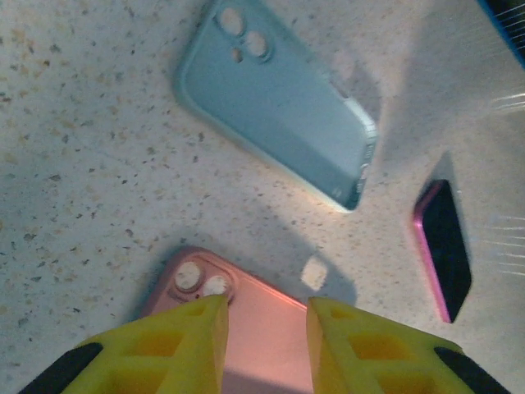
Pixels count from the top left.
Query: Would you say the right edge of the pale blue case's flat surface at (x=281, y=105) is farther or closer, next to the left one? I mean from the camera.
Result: farther
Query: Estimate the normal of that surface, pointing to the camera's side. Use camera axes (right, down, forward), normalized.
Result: [0.62, 0.02, -0.79]
